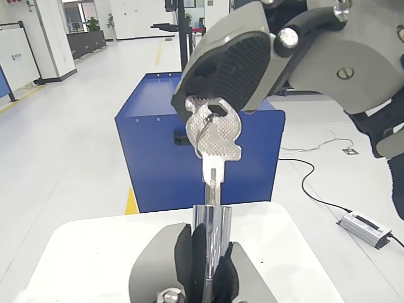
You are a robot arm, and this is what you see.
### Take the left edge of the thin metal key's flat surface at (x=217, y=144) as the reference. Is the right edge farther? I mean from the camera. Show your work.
Normal (right, down, forward): x=0.16, y=-0.31, z=-0.94
Result: yes

